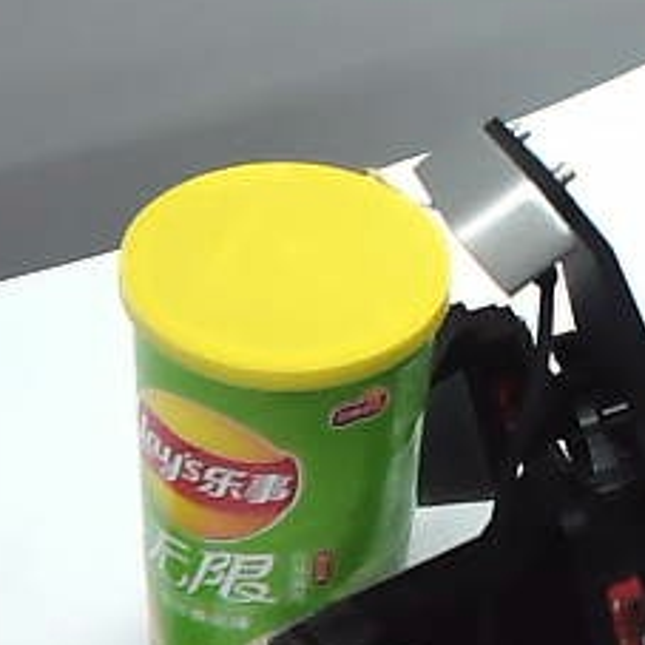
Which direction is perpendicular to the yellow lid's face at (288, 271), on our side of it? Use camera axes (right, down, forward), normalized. (0.04, -0.67, -0.74)
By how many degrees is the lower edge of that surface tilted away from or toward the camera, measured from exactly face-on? Toward by 44 degrees.
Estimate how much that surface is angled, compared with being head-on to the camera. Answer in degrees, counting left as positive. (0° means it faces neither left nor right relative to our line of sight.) -2
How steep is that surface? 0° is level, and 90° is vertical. 1 degree.
